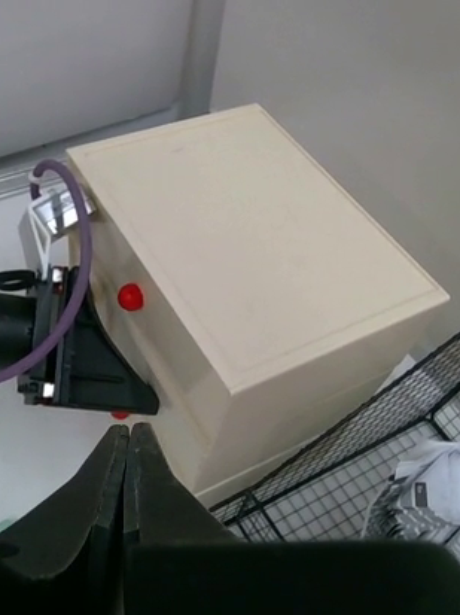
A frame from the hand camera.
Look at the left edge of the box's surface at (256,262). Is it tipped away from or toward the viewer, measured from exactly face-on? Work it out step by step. Normal (right, down, forward): [0.17, -0.62, -0.76]
Result: Toward
